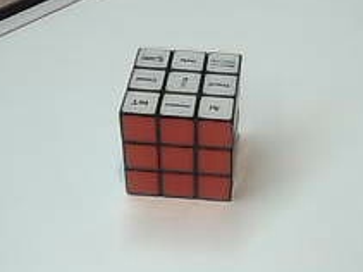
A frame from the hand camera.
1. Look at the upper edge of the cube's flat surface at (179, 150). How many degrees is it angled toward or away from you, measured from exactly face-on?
Toward by 43 deg
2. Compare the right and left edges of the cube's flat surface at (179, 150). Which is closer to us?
Right
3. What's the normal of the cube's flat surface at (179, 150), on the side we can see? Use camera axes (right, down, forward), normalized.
x=-0.12, y=0.66, z=-0.74
